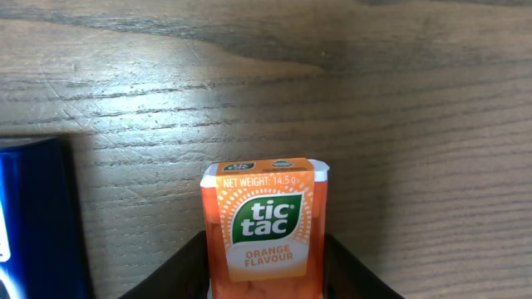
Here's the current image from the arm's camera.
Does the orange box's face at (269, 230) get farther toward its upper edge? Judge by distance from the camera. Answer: nope
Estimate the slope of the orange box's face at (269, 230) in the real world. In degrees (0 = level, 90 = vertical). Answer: 3 deg
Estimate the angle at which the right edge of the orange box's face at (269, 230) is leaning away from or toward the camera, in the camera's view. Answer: away from the camera by 6 deg
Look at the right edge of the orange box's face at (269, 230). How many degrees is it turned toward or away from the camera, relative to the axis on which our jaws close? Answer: away from the camera by 7 deg
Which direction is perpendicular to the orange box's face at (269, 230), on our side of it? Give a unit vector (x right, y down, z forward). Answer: x=0.08, y=0.19, z=-0.98
